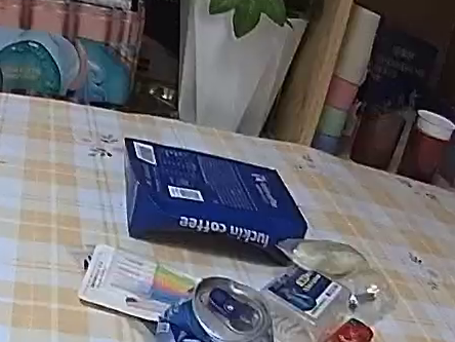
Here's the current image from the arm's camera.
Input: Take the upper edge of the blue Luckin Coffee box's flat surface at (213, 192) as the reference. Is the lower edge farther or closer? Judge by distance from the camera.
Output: Closer
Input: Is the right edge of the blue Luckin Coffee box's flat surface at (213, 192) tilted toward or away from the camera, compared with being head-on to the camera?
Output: Away
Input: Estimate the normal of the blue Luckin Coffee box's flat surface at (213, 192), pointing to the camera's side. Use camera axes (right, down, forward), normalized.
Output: x=0.27, y=-0.89, z=-0.36
